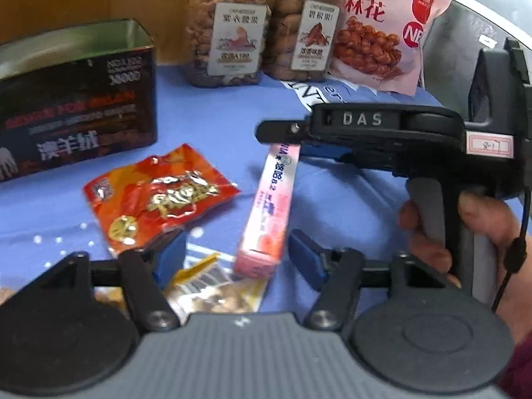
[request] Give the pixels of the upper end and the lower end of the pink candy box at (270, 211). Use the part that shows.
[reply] (287, 142) and (252, 280)
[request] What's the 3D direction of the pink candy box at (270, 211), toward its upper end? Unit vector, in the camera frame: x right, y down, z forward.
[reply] x=0.20, y=-0.75, z=0.63
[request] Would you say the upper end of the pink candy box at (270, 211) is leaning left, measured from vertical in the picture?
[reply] No
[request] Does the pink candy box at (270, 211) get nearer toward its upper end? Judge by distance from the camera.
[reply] No
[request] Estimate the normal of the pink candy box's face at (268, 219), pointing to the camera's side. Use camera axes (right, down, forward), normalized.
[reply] x=0.19, y=-0.60, z=-0.78
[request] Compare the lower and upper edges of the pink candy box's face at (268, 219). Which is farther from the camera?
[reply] The upper edge
